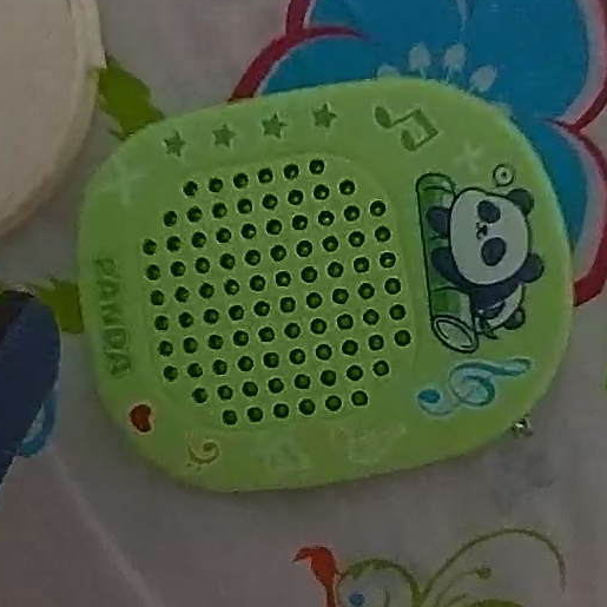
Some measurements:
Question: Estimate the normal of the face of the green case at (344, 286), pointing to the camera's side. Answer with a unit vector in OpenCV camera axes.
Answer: [-0.10, 0.03, -0.99]

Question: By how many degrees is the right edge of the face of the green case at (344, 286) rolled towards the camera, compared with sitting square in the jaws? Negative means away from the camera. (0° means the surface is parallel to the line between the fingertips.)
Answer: 2

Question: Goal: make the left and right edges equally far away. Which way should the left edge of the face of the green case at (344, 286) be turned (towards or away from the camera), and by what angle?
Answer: turn it towards the camera by 2°

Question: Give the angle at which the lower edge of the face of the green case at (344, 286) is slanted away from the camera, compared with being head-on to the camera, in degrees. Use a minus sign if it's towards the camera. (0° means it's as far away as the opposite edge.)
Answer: 1

